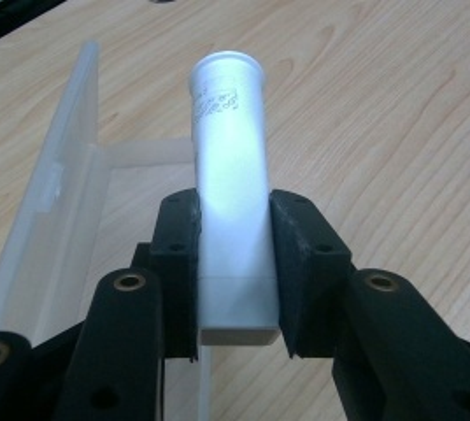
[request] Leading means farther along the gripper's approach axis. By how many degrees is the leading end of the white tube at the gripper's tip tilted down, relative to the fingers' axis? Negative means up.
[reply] -45
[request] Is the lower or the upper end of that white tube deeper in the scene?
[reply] upper
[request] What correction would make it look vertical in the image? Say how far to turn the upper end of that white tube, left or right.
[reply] turn it right by 4°
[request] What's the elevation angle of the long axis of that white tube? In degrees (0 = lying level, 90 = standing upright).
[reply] 7°
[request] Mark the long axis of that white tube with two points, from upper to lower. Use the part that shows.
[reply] 222,52 and 244,345
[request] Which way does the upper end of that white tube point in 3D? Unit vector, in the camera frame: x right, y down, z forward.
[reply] x=-0.07, y=-0.89, z=0.45
